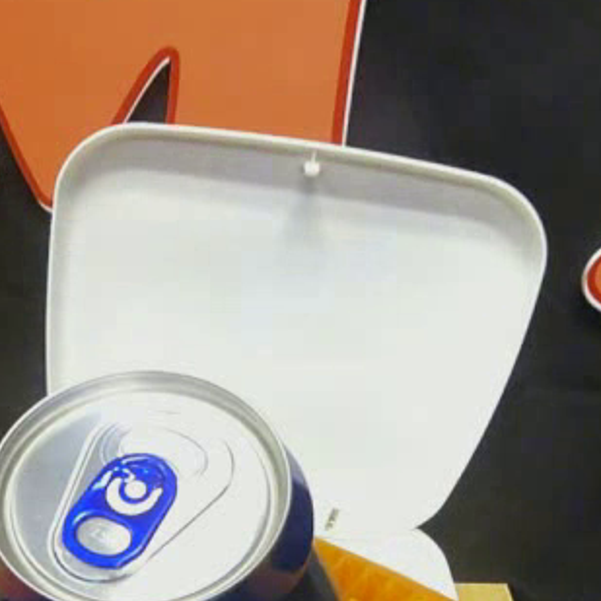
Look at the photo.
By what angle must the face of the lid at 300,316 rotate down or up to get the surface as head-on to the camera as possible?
Turn it 25 deg up
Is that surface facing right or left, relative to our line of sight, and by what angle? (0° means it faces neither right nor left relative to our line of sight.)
4 deg left
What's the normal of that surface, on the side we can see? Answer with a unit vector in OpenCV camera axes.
[-0.06, 0.40, -0.92]
